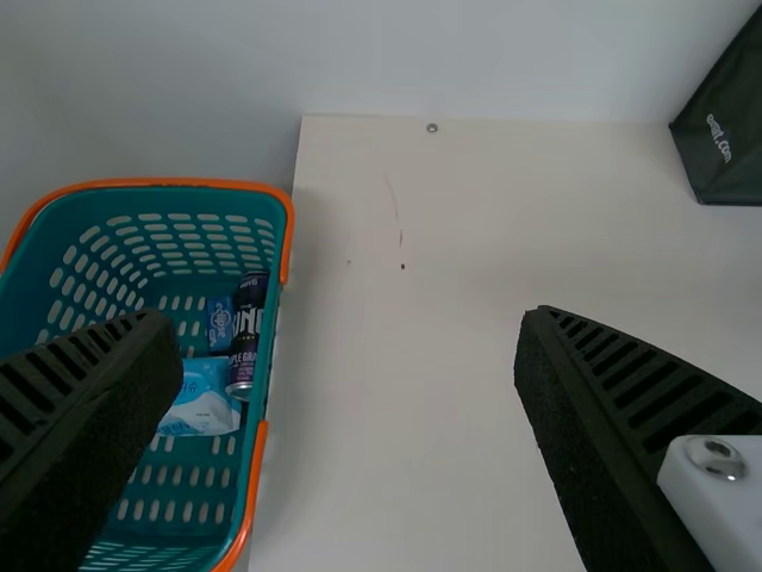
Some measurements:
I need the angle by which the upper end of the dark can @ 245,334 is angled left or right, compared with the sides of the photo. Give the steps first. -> Ends: upper 251,271; lower 238,400
Result: right by 6°
